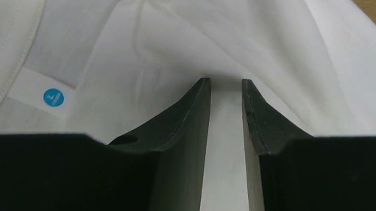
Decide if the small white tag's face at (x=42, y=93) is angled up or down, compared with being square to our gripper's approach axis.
up
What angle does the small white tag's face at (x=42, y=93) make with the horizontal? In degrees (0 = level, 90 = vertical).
2 degrees
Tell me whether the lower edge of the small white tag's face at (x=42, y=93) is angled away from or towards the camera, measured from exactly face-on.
away from the camera
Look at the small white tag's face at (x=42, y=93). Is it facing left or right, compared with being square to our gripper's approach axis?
right
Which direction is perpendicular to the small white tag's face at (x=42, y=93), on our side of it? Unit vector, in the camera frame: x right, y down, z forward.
[0.19, 0.40, -0.89]
